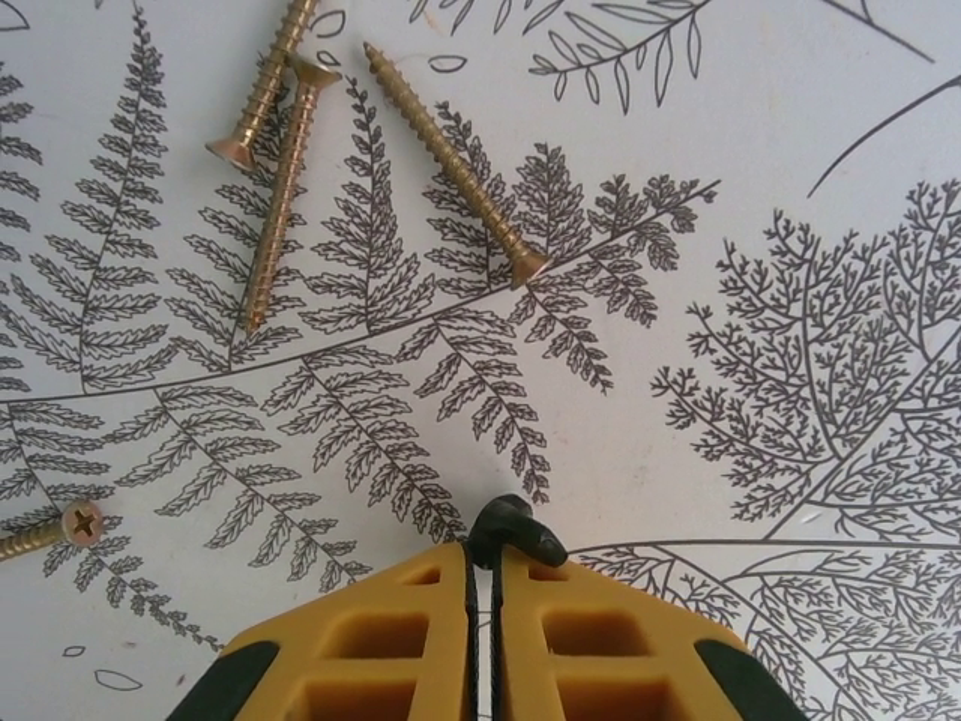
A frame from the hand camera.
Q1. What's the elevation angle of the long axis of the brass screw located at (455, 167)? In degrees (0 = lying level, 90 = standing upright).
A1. 4°

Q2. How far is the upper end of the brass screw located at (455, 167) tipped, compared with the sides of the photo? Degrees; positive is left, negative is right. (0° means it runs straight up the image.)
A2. 36

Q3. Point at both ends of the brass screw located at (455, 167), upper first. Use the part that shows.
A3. (364, 43) and (536, 276)

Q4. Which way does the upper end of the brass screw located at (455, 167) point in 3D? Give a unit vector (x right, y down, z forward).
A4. [-0.60, -0.79, -0.11]

